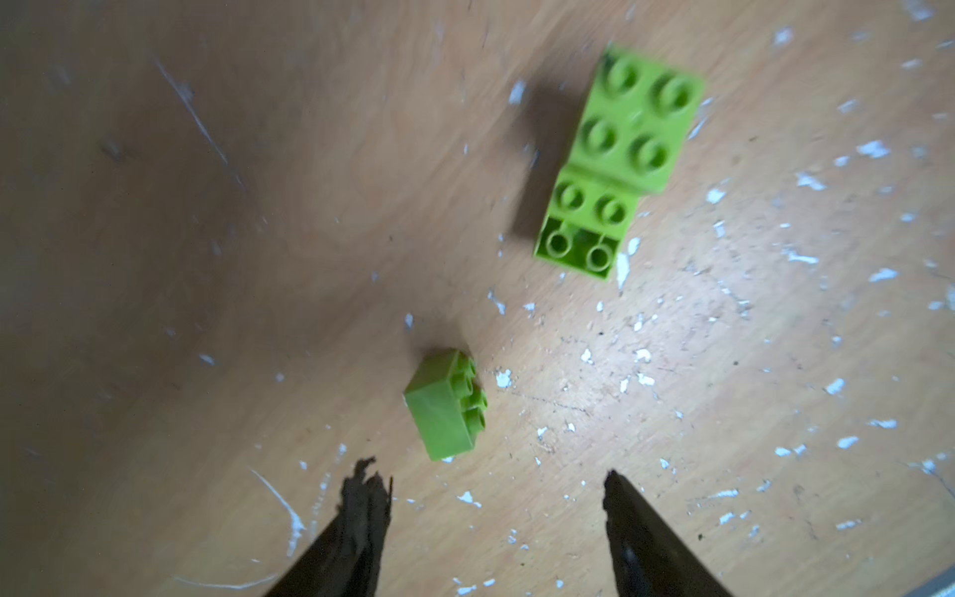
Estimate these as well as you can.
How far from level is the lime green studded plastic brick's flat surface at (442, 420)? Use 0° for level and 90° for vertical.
5 degrees
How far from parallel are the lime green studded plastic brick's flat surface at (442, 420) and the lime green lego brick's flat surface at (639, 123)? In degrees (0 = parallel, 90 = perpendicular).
5 degrees
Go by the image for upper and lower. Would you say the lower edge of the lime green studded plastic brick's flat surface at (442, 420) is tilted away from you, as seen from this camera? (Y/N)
Y
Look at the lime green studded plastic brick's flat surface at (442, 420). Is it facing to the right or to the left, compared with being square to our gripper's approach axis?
left
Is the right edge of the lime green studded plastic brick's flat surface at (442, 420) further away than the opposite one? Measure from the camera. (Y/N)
N
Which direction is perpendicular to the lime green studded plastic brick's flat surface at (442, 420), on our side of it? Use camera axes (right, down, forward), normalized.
[-0.17, 0.21, -0.96]
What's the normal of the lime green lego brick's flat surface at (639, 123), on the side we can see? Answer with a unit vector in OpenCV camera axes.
[-0.10, 0.26, -0.96]
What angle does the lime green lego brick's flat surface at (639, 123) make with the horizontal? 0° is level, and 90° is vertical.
3 degrees
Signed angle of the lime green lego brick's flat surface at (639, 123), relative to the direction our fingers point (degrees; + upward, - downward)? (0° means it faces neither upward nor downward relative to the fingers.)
11
